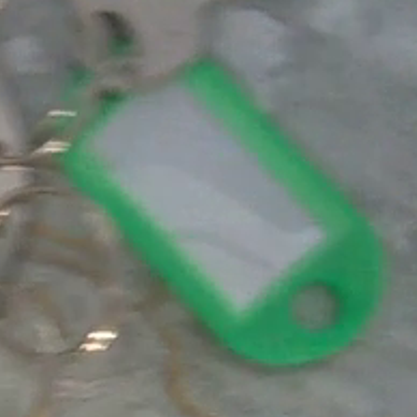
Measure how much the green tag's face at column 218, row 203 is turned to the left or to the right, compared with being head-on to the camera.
7° right

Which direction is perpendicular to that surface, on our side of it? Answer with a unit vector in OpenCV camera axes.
(0.11, -0.11, -0.99)

